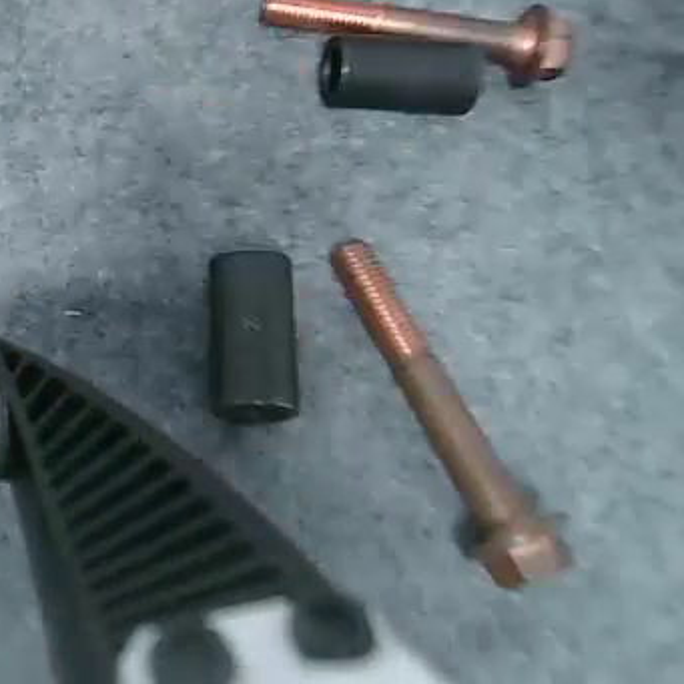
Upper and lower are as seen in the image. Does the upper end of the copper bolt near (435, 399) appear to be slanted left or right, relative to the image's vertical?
Left.
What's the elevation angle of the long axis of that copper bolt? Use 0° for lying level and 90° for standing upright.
5 degrees.
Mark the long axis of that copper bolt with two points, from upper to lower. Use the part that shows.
(343, 241) and (540, 579)
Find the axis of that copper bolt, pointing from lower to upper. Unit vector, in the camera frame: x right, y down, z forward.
[-0.44, -0.87, 0.20]
